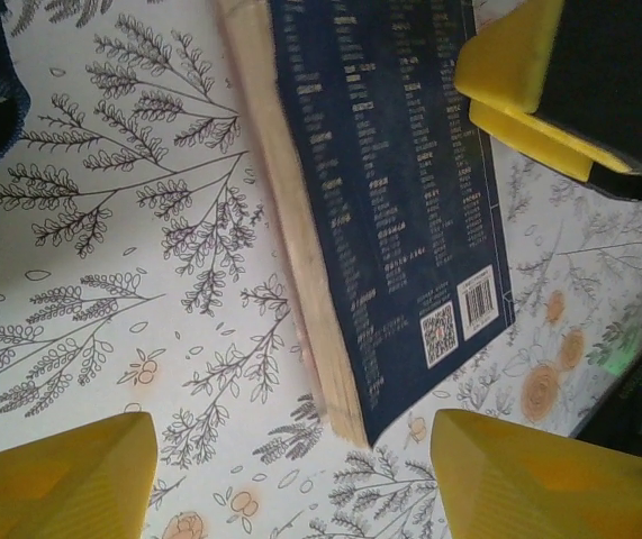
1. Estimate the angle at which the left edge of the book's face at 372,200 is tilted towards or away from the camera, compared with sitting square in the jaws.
37° towards the camera.
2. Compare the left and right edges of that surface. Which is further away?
The right edge.
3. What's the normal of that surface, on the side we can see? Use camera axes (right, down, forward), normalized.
x=0.66, y=0.03, z=-0.75
